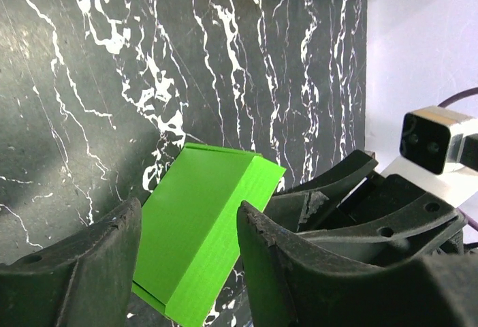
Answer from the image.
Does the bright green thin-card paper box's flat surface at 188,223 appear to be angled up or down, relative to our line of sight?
Up.

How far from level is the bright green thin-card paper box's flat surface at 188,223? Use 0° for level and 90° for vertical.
88°.

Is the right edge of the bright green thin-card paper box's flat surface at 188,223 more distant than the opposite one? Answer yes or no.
No.

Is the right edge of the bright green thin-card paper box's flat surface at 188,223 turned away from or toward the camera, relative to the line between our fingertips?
Toward.

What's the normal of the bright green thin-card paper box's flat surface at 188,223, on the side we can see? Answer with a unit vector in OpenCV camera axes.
x=-0.43, y=-0.62, z=-0.65

